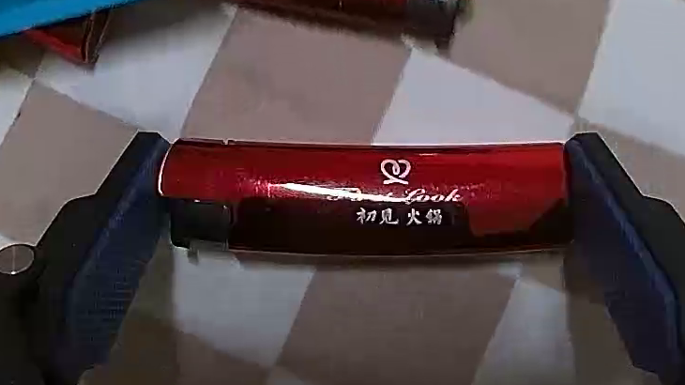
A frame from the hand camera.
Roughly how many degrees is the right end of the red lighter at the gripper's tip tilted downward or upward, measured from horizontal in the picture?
0 degrees
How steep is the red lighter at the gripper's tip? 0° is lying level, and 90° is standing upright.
0 degrees
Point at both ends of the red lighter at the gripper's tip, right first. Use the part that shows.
(572, 196) and (156, 196)
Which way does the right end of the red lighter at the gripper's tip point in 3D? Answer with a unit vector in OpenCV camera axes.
(1.00, 0.01, -0.01)
